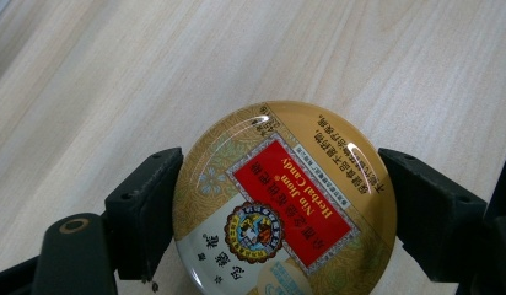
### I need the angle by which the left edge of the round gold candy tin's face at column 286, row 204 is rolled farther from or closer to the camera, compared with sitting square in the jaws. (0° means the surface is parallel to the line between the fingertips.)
farther from the camera by 1°

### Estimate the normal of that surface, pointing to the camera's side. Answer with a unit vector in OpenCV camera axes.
x=-0.03, y=-0.13, z=-0.99

